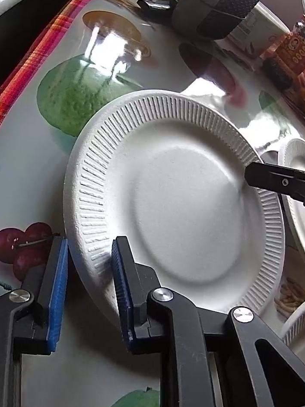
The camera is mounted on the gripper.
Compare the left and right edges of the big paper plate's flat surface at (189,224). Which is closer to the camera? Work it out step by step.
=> Normal (right, down, forward): (0.48, -0.31, -0.82)
Result: the left edge
